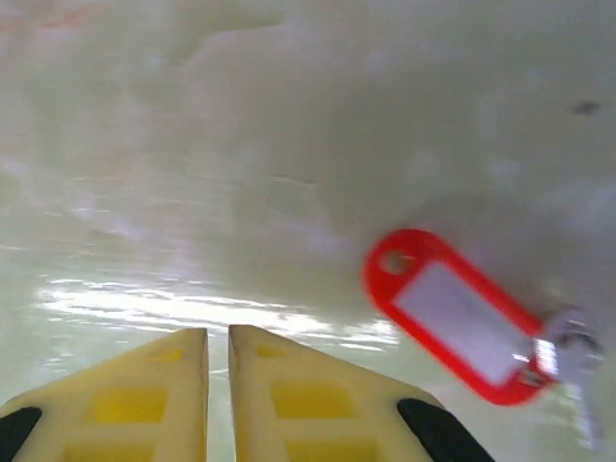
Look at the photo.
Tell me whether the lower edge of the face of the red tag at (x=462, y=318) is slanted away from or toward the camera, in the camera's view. away
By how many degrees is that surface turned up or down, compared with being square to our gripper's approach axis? 18 degrees up
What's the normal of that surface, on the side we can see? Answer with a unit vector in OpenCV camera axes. x=-0.02, y=0.26, z=-0.96
